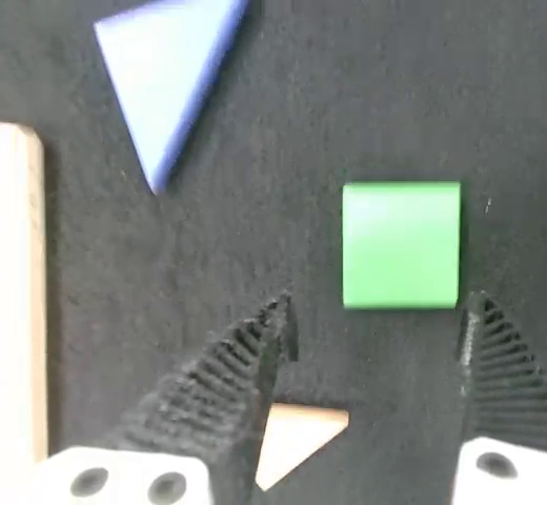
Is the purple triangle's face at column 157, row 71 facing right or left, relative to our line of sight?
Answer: left
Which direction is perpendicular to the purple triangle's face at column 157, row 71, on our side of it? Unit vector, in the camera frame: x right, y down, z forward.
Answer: [-0.10, 0.11, -0.99]
